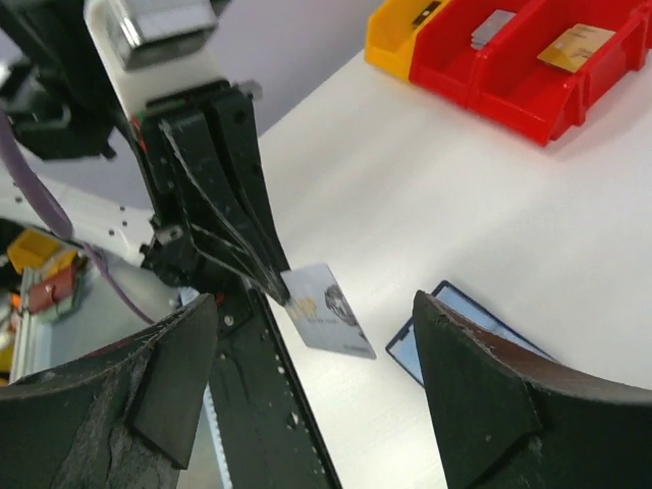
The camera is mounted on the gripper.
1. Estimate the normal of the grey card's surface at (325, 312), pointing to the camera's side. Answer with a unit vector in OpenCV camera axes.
(-0.78, 0.38, -0.49)
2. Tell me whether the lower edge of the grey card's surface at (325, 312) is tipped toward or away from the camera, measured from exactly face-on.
away from the camera
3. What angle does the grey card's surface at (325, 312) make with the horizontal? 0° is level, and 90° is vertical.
55 degrees
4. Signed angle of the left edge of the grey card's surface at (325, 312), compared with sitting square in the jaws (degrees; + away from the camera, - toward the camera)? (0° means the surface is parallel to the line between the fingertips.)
52
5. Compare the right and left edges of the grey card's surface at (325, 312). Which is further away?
the left edge
